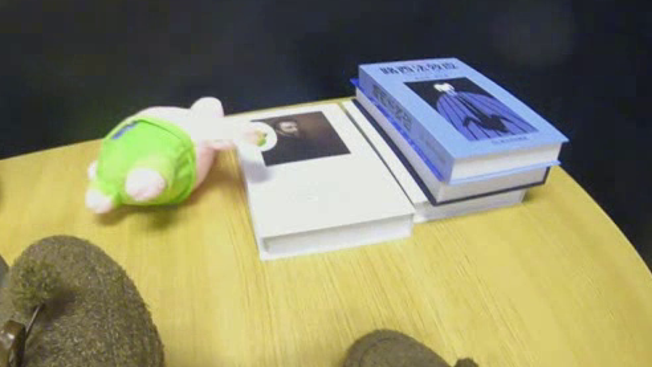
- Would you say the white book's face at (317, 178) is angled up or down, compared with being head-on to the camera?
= Up.
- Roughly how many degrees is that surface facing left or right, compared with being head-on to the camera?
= 0°.
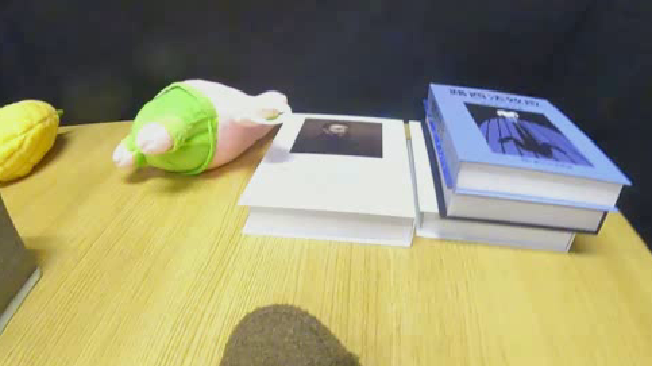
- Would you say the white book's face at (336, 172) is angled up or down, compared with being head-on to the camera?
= Up.
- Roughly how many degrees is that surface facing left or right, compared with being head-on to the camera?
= Right by 2°.
